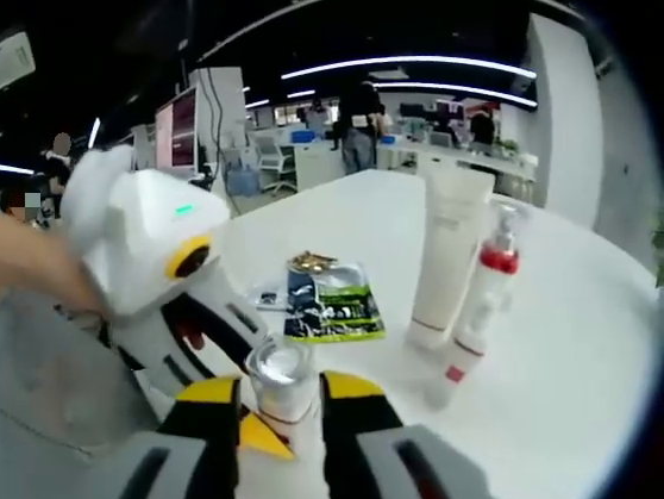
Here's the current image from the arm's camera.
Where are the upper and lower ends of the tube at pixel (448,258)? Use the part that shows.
(461,168) and (421,346)
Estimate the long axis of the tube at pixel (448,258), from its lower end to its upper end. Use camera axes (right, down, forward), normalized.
x=0.01, y=-0.91, z=-0.42
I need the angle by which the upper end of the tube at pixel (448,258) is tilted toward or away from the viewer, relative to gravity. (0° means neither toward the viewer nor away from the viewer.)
away from the viewer by 3 degrees
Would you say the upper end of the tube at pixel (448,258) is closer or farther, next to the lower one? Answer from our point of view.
closer
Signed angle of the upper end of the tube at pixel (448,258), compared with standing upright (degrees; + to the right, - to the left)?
0
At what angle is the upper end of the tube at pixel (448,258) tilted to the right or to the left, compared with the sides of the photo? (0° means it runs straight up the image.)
to the right by 12 degrees
